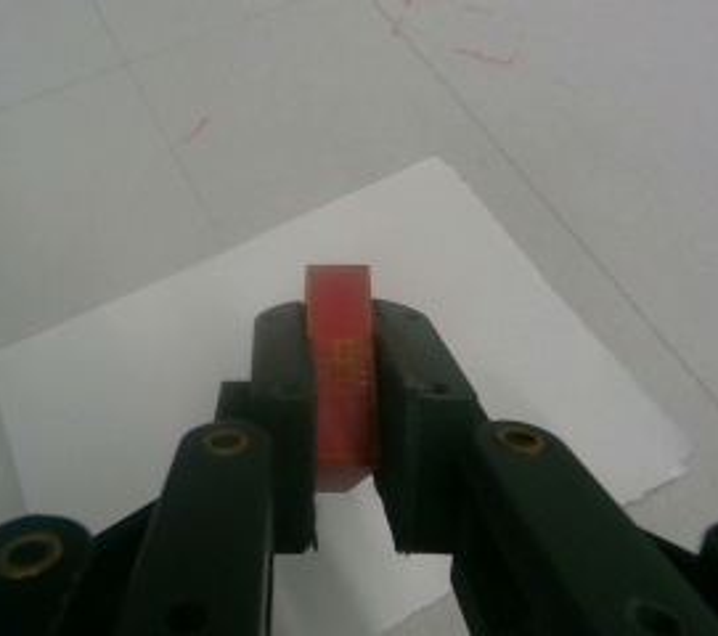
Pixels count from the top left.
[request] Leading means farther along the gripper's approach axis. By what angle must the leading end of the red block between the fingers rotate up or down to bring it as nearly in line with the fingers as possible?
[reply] turn it 46° down
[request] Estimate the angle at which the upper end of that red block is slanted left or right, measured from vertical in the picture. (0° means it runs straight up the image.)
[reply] 4° left
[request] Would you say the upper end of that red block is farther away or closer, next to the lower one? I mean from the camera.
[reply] farther away
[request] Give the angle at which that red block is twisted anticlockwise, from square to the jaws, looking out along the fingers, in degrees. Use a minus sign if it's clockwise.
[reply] 2
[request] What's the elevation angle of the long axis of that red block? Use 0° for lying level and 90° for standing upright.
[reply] 1°
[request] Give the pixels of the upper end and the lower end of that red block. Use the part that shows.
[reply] [337, 265] and [352, 491]
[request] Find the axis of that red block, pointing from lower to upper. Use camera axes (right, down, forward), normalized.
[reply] (-0.08, -0.90, 0.43)
